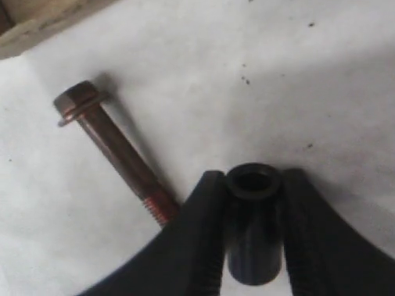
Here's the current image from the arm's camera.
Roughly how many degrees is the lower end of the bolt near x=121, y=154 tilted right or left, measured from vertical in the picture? Right by 39°.
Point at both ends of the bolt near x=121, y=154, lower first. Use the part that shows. x=172, y=218 and x=68, y=88
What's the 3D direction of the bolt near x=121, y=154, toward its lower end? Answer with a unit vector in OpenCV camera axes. x=0.58, y=0.78, z=0.22
